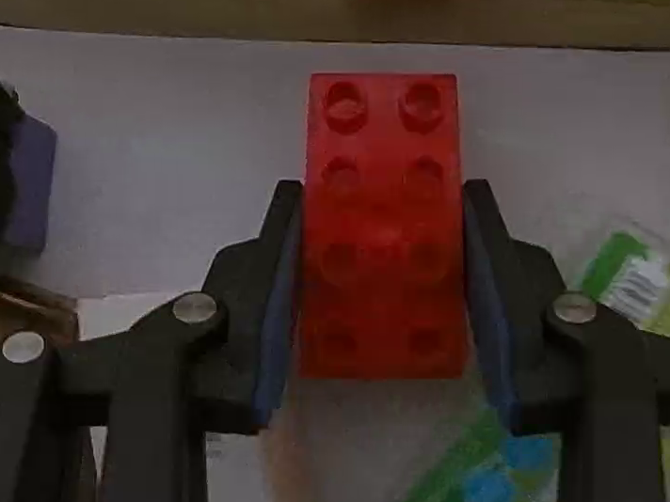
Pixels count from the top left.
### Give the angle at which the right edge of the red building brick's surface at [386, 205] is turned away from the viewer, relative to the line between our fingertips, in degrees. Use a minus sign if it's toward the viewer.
-3

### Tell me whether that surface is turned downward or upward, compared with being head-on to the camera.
Up.

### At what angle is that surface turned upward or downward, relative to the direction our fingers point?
45 degrees up.

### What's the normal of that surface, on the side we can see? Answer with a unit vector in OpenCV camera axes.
x=-0.12, y=-0.17, z=-0.98

